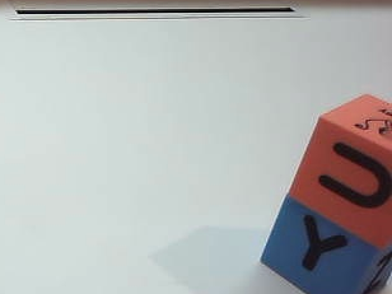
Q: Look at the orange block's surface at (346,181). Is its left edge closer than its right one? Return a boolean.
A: False
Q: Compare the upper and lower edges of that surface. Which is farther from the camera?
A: Lower.
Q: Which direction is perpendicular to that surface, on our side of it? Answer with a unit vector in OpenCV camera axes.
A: x=-0.62, y=0.27, z=-0.74
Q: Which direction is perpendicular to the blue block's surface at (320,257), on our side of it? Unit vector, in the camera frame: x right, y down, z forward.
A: x=-0.62, y=0.28, z=-0.74
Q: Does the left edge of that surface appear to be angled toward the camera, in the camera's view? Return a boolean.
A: False
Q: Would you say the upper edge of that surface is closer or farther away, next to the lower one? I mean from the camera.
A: Closer.
